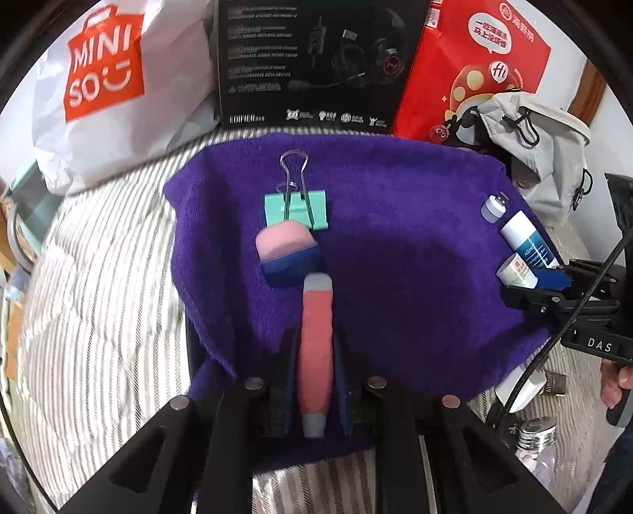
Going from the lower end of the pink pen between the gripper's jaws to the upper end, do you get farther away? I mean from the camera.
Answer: yes
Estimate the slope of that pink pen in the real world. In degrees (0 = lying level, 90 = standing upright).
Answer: 13°
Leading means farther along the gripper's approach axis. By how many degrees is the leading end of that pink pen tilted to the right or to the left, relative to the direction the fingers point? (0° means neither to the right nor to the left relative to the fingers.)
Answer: 2° to the right
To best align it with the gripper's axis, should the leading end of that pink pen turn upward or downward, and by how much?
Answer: turn it 33° downward
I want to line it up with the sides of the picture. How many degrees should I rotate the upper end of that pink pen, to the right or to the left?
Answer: turn it 1° to the left
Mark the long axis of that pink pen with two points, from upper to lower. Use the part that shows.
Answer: (316,272) and (314,438)
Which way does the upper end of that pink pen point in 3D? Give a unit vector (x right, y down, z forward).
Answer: x=0.01, y=-0.70, z=0.72
